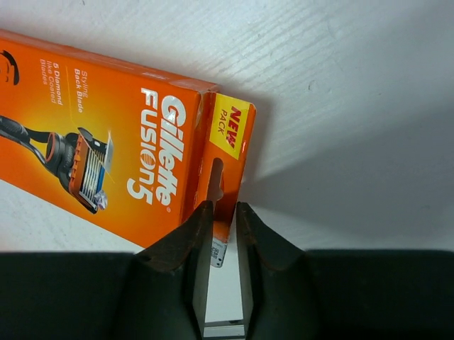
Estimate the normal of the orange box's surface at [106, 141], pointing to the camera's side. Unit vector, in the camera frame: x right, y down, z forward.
(-0.36, 0.36, -0.86)
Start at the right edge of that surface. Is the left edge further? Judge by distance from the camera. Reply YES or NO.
YES
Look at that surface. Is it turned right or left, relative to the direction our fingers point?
Left
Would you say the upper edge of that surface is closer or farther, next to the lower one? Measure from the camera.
Closer
